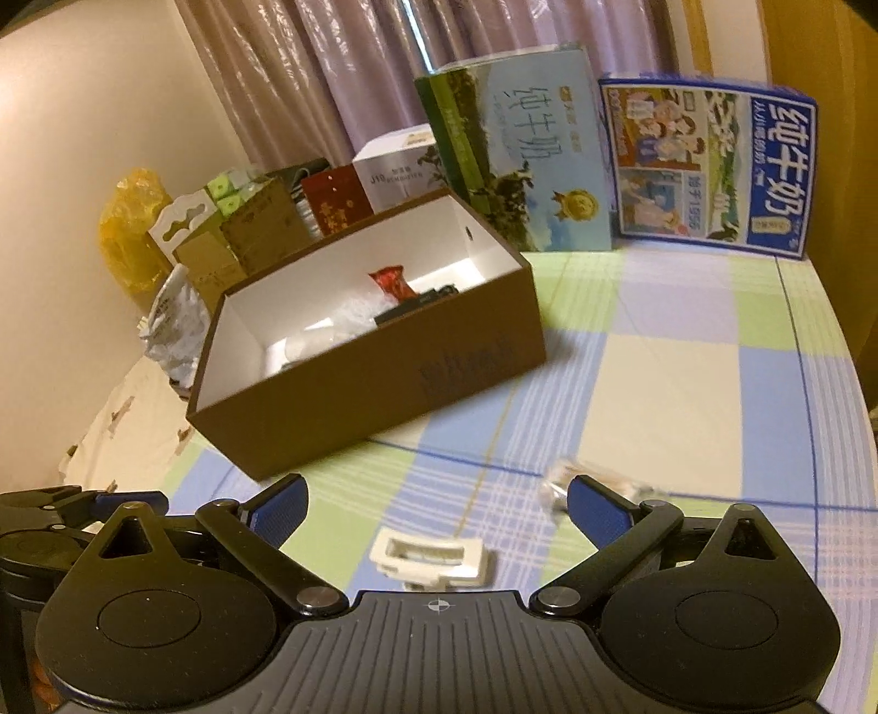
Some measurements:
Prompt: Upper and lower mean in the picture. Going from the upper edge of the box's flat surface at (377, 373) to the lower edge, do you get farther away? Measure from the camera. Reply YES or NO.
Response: YES

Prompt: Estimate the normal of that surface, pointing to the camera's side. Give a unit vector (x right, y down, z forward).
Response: [0.26, 0.62, -0.74]

